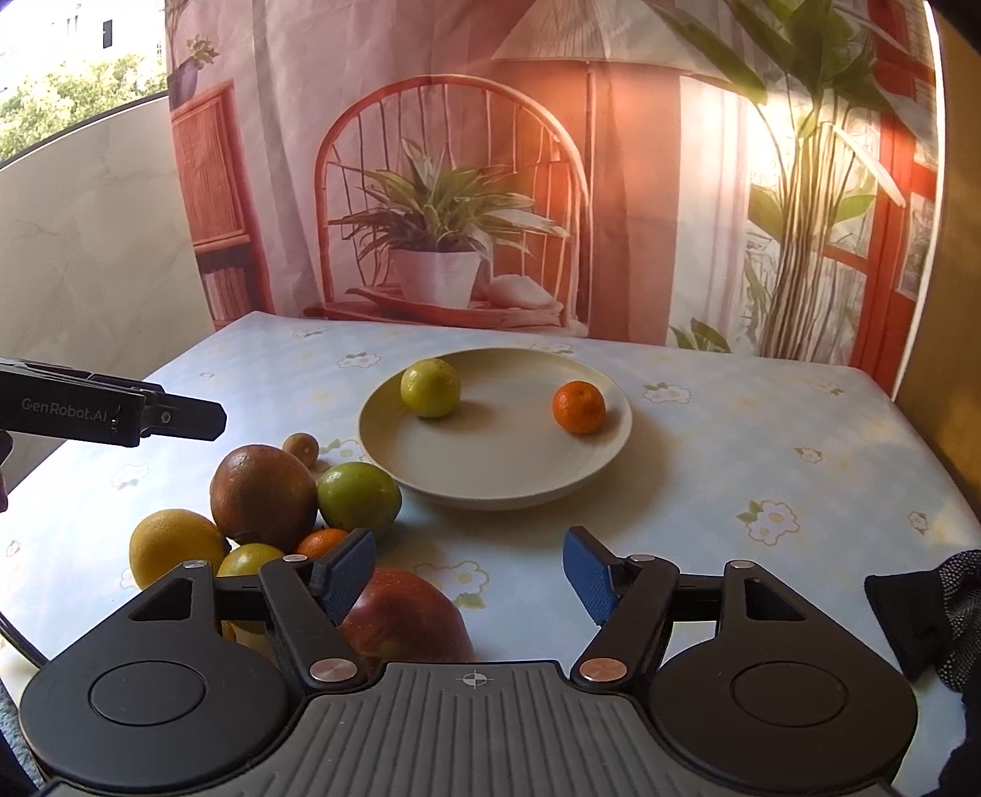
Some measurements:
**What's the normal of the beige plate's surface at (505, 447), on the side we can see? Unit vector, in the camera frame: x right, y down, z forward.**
(-0.05, -0.84, -0.54)

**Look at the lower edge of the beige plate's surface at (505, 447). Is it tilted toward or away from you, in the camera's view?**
toward me

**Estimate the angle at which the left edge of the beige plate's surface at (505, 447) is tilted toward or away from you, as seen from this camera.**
3° away from me

